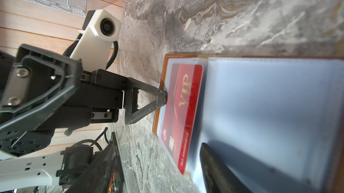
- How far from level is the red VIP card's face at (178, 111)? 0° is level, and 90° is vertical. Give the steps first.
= Normal (right, down, forward): x=-0.88, y=-0.05, z=-0.47
Up: x=-0.83, y=-0.01, z=-0.56
Result: 7 deg
